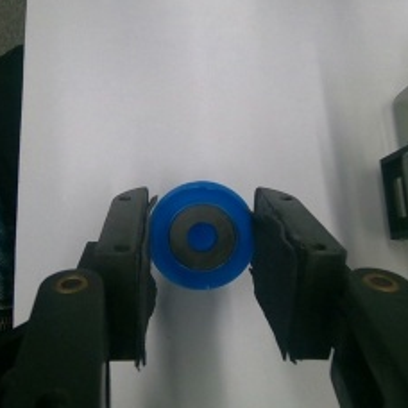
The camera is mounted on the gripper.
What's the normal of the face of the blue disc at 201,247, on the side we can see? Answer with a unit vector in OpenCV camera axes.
[0.03, 0.06, -1.00]
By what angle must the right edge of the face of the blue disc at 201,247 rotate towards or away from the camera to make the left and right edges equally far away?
Turn it towards the camera by 1°.
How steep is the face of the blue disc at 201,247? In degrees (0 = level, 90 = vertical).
14°.
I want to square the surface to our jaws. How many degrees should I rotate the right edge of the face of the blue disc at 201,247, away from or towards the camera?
Turn it away from the camera by 4°.
